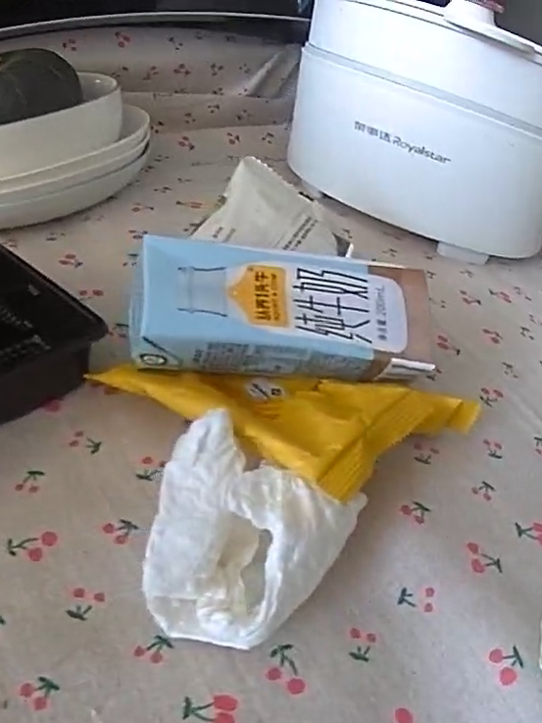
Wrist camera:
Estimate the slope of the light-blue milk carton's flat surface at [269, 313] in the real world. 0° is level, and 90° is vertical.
29 degrees.

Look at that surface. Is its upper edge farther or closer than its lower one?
Farther.

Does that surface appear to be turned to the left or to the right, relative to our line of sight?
Right.

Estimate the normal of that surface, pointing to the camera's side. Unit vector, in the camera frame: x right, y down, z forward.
(0.29, -0.37, -0.88)

